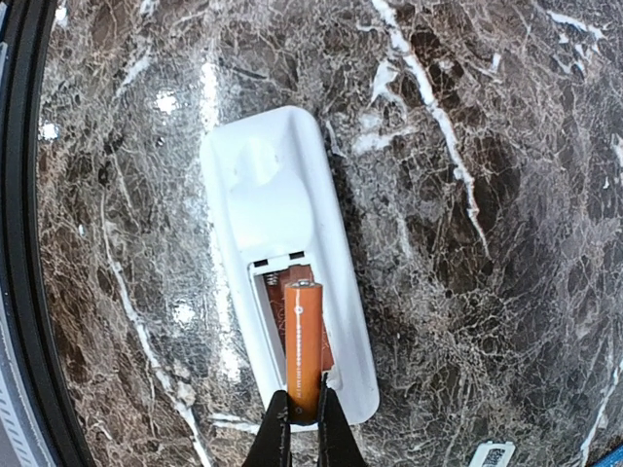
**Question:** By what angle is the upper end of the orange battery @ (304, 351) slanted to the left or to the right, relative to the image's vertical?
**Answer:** 0°

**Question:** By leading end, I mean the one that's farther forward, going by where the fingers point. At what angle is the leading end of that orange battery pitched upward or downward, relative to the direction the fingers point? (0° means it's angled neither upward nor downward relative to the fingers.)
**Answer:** 64° upward

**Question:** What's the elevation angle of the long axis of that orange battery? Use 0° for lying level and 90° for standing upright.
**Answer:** 4°

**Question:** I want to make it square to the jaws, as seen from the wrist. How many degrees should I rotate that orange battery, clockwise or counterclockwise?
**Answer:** 0°

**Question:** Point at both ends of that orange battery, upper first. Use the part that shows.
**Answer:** (303, 279) and (304, 423)

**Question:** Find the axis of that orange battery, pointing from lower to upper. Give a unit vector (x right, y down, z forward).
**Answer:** (-0.01, -1.00, 0.01)

